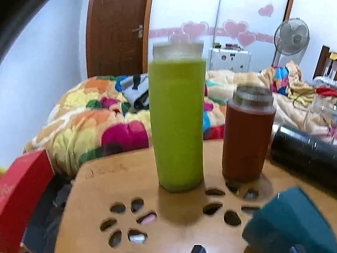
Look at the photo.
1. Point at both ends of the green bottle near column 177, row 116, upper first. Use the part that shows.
column 177, row 42 and column 185, row 191
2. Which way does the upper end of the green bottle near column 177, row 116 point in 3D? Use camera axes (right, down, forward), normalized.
[-0.12, -0.91, -0.41]
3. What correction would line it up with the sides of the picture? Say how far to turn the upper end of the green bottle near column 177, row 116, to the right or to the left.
Turn it right by 3°.
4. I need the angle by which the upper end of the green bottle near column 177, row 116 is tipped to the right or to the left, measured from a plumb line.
Left by 2°.
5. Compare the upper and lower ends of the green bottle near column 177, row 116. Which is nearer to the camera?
Upper.
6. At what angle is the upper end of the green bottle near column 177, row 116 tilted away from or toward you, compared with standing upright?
0°.
